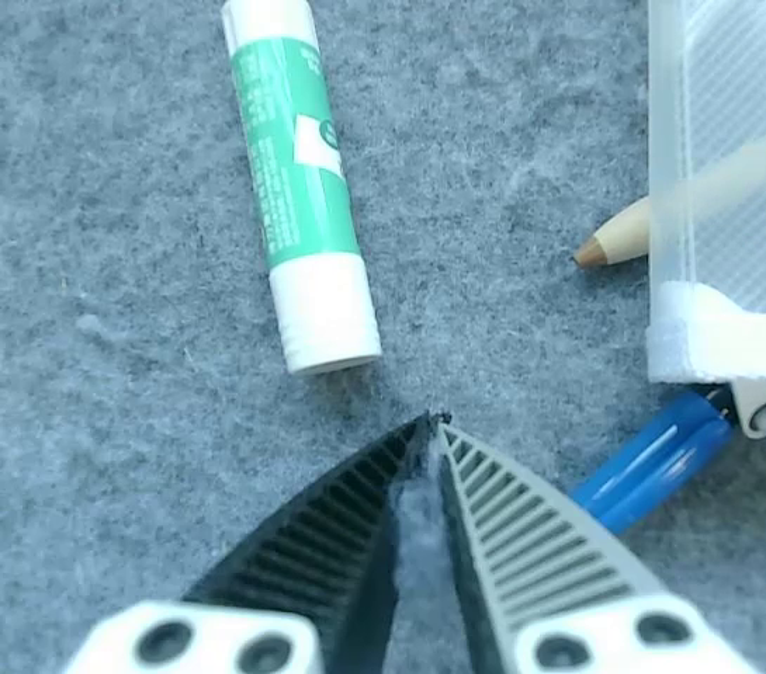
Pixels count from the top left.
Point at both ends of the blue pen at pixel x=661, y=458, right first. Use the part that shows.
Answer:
x=733, y=394 and x=590, y=519
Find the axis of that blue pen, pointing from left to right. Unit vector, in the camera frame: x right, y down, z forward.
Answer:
[0.74, -0.67, -0.10]
